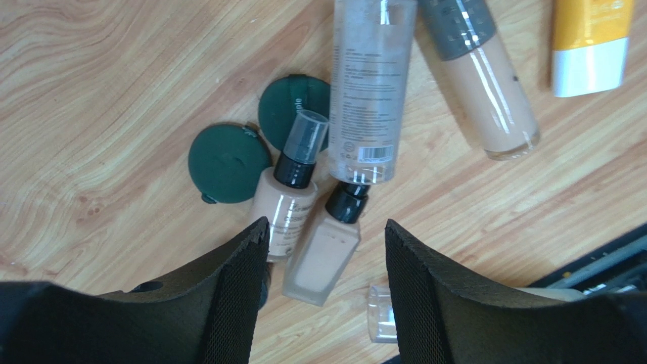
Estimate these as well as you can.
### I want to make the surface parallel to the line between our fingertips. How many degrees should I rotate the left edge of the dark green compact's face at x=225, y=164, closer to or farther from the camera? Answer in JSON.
{"turn": "farther", "degrees": 4}

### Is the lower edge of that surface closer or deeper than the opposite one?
Deeper.

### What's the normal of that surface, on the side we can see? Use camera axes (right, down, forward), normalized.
(0.05, 0.33, -0.94)

